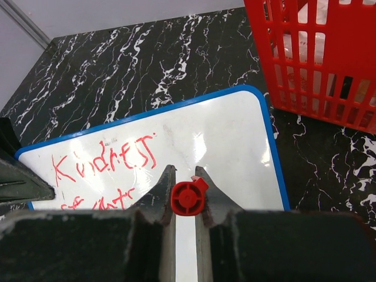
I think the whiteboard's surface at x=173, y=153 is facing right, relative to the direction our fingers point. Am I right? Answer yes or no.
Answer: no
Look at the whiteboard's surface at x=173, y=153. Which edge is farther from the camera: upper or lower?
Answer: lower
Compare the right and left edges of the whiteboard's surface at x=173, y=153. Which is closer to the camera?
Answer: right
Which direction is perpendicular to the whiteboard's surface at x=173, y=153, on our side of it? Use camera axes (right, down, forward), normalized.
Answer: (-0.22, 0.14, -0.97)
